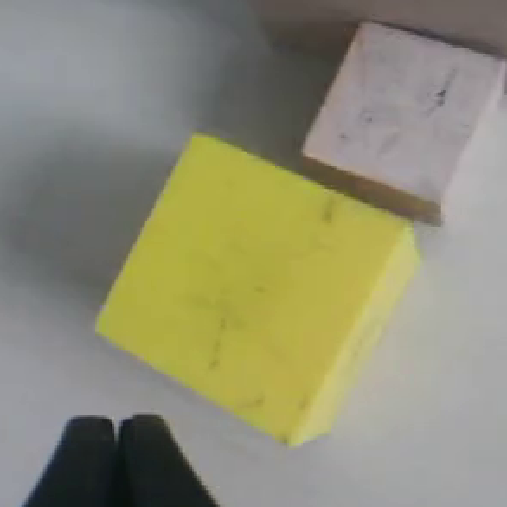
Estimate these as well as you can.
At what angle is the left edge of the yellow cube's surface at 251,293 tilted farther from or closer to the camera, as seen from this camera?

13 degrees farther

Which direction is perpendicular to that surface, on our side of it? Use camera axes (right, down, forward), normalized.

[-0.23, -0.12, -0.97]

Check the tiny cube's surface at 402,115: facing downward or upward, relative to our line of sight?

up

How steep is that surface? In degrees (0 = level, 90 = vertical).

2 degrees

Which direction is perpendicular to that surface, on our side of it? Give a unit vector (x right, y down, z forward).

[-0.22, -0.10, -0.97]

